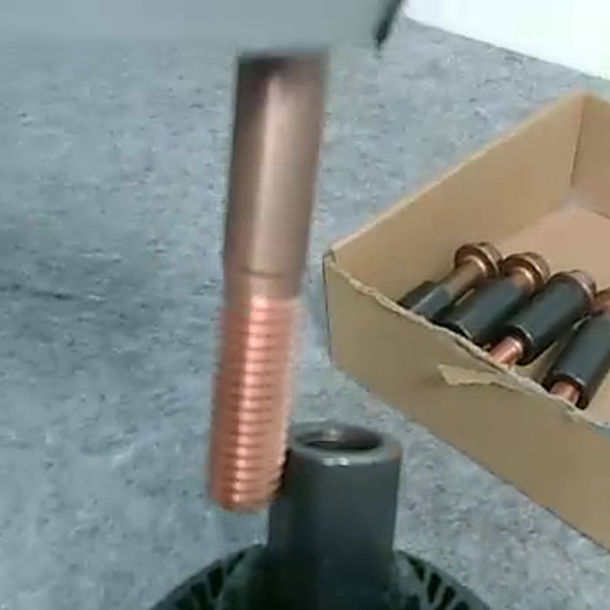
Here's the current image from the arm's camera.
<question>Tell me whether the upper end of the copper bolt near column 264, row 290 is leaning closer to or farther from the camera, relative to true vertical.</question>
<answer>farther from the camera</answer>
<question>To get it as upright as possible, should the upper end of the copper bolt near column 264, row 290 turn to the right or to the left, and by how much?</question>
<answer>turn it 14° to the left</answer>
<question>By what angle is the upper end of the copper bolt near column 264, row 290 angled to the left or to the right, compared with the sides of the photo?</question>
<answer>6° to the right</answer>
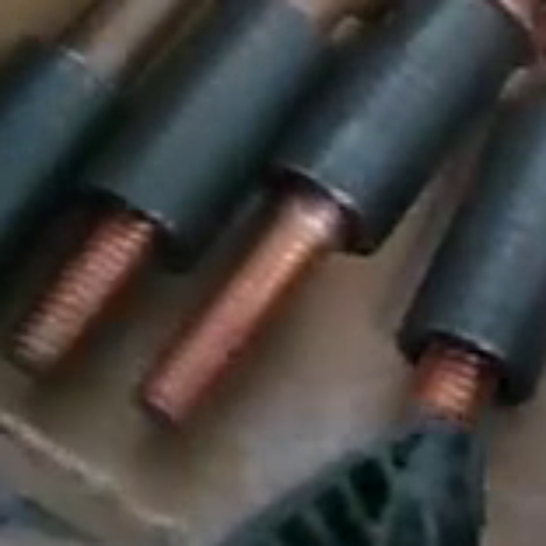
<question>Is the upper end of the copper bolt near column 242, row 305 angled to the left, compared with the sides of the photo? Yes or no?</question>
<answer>no</answer>
